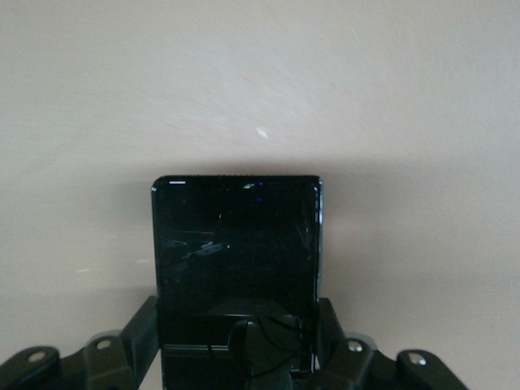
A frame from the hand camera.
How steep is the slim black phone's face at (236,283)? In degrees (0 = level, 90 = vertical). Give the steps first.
Normal (right, down, forward): (-0.01, 0.10, -1.00)
Up: (-0.01, 0.15, -0.99)
Result: 3 degrees
